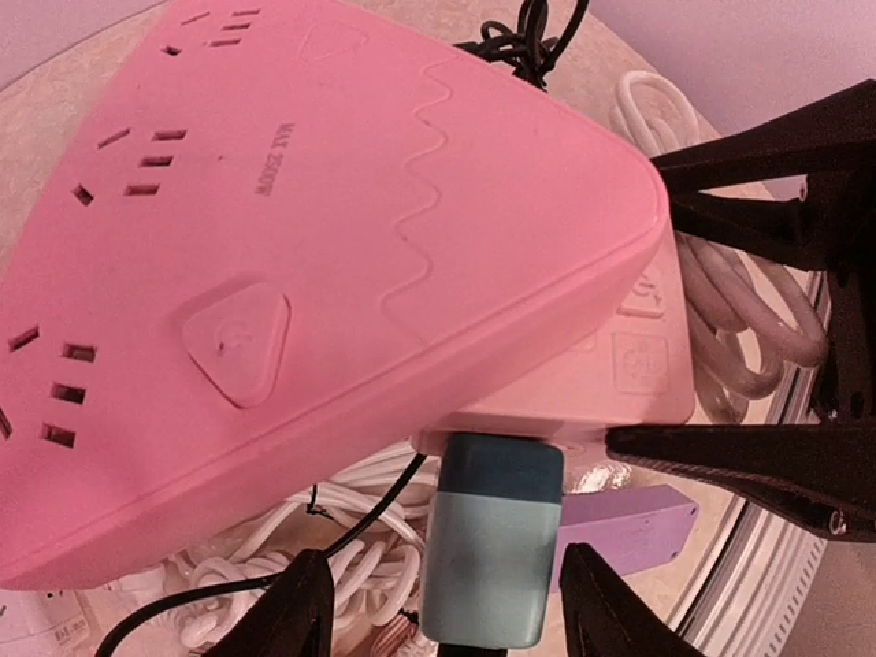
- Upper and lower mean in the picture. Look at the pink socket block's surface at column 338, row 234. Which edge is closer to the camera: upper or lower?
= lower
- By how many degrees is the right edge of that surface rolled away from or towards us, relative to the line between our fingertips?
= 3° away
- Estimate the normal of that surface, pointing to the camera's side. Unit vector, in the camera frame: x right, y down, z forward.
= x=0.04, y=-0.39, z=-0.92
